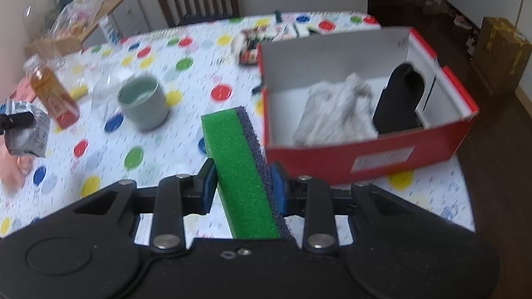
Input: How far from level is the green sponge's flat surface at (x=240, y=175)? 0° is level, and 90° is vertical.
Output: 10°.
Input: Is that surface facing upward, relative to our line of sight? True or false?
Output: True.
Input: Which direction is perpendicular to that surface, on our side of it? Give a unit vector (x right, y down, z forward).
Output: x=0.03, y=-0.49, z=-0.87
